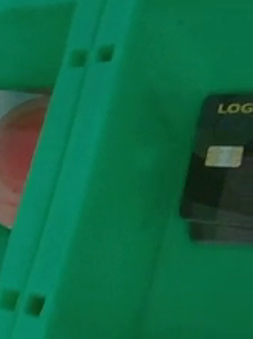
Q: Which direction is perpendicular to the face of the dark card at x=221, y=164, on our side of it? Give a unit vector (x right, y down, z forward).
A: (-0.29, -0.36, -0.88)
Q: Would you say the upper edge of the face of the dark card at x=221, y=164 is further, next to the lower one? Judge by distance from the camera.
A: Yep.
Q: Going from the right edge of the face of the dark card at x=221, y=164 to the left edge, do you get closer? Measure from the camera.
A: Nope.
